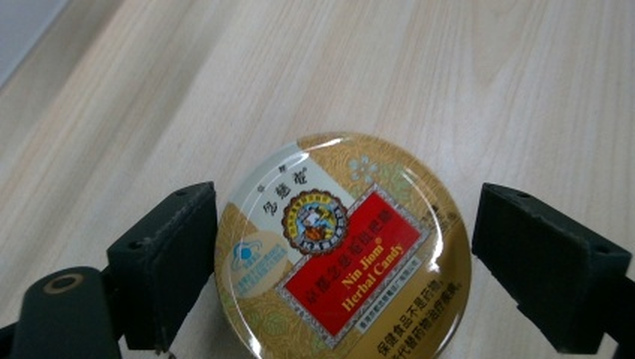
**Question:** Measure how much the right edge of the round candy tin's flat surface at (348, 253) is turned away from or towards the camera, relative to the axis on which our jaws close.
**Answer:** Away from the camera by 4 degrees

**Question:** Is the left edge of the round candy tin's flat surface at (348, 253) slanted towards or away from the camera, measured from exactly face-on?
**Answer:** Towards the camera

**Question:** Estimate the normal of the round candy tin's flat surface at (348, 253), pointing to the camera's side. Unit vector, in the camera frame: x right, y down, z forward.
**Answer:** [0.07, -0.27, -0.96]

